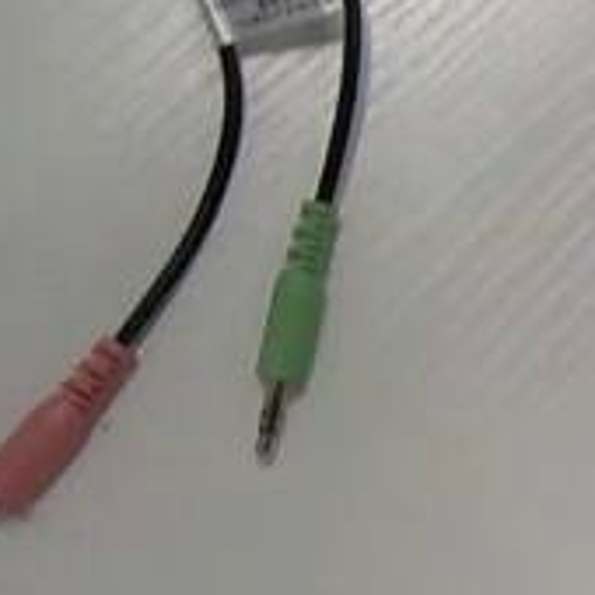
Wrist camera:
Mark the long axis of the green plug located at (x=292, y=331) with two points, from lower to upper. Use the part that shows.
(x=263, y=460) and (x=322, y=201)
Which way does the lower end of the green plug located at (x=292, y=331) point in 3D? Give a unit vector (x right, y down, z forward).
x=-0.22, y=0.97, z=0.02
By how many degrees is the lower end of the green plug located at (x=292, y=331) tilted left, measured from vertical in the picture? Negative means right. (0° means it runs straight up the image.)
13
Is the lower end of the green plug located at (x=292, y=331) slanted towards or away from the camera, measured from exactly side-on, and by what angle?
away by 3 degrees
